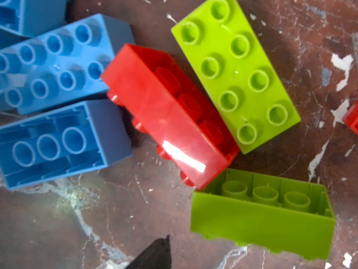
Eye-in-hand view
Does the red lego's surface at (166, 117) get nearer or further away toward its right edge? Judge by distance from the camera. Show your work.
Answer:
Normal (right, down, forward): (-0.44, 0.20, -0.87)
Result: nearer
